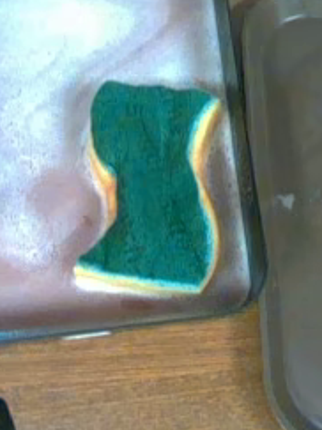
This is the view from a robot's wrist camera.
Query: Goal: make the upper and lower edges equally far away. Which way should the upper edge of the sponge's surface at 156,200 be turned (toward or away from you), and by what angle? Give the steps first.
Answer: Normal (right, down, forward): x=-0.01, y=-0.40, z=-0.92
Result: Turn it 25 degrees toward me
